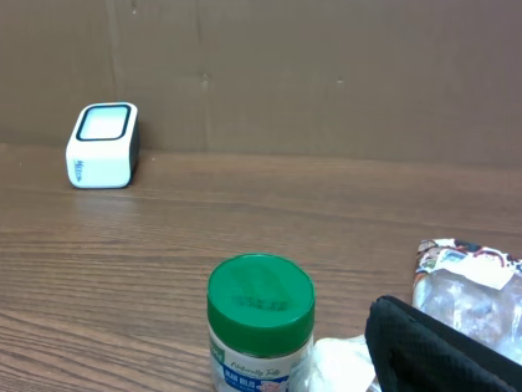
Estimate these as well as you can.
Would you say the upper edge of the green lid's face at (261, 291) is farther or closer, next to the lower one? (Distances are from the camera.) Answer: Farther
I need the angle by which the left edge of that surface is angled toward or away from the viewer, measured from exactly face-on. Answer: Toward by 1 degree
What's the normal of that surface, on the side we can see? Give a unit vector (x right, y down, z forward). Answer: x=0.00, y=-0.83, z=-0.55
